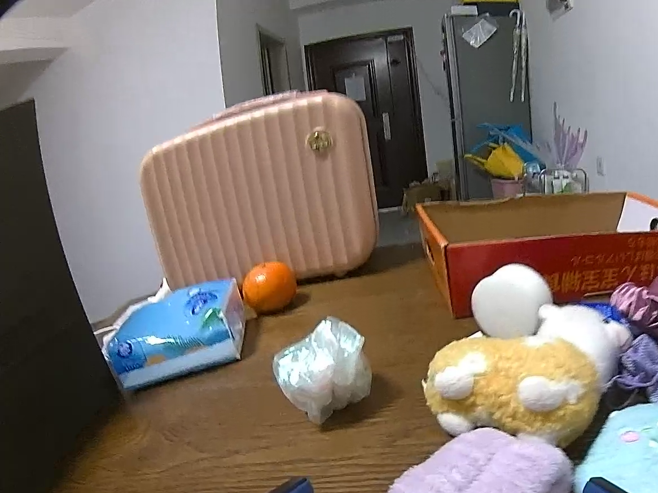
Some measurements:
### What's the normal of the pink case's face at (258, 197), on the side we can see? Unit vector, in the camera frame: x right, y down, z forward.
(-0.13, 0.26, -0.95)

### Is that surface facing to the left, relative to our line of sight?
yes

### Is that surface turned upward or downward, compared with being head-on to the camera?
down

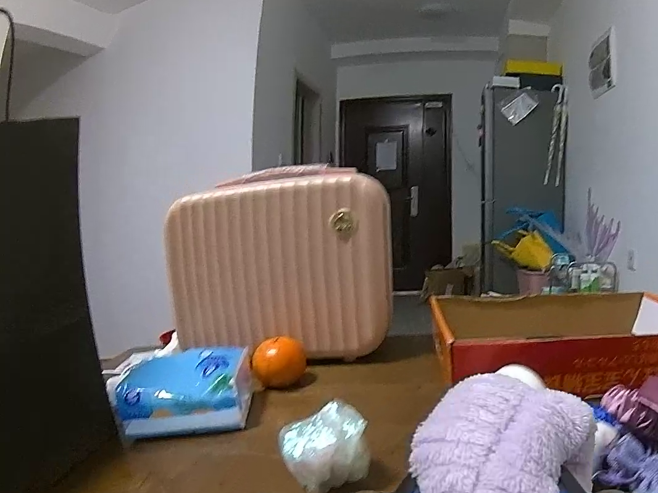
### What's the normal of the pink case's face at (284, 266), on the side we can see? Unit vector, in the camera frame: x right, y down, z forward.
(-0.20, 0.08, -0.98)

